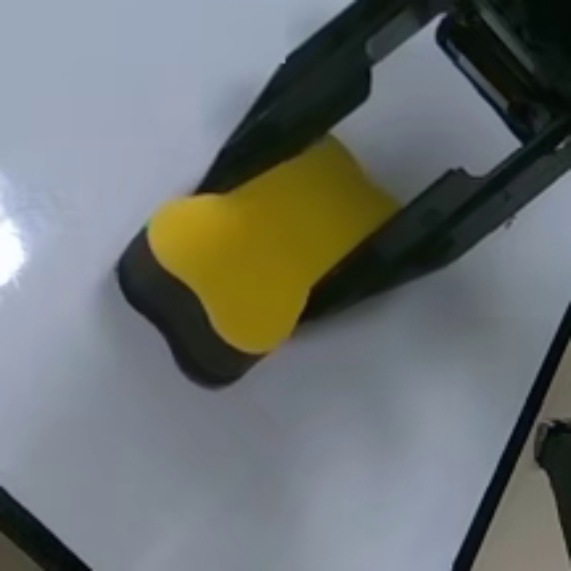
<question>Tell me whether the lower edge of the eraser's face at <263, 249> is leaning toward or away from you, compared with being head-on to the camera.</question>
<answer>toward me</answer>
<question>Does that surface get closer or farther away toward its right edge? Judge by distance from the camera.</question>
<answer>farther away</answer>
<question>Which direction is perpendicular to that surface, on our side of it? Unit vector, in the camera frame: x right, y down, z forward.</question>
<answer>[0.49, -0.47, -0.73]</answer>
